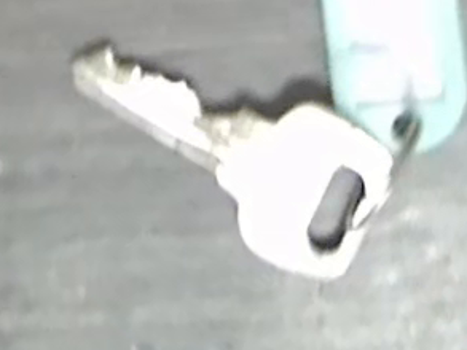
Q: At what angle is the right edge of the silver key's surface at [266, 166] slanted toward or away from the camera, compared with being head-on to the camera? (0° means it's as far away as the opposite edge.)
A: 2 degrees toward.
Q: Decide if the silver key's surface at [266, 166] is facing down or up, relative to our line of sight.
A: Down.
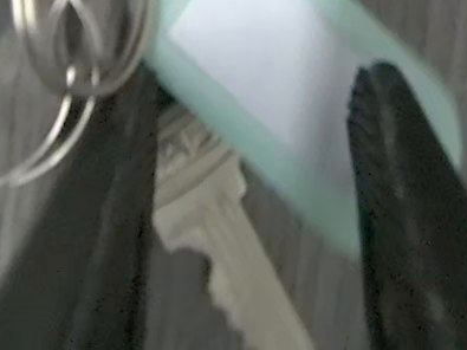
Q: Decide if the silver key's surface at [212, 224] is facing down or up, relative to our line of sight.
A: Down.
